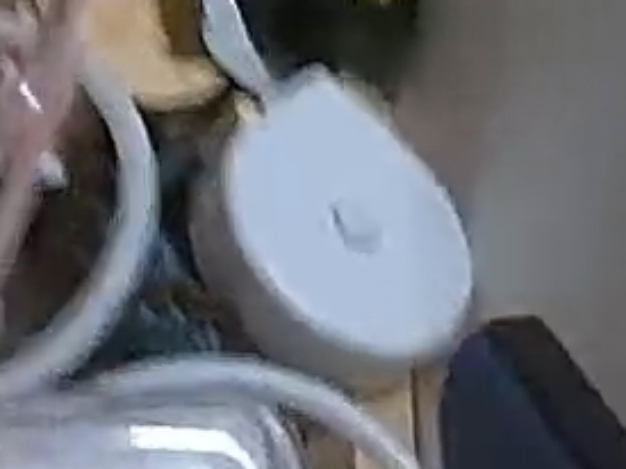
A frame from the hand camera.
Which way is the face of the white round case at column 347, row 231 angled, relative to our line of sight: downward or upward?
Up.
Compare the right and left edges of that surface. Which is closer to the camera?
Left.
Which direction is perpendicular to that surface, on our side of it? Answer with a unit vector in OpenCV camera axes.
(0.53, -0.46, -0.71)
